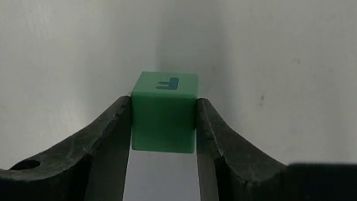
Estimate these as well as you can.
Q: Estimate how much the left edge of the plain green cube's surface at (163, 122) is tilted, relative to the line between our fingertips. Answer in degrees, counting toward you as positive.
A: -2
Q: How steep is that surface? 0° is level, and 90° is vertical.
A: 6°
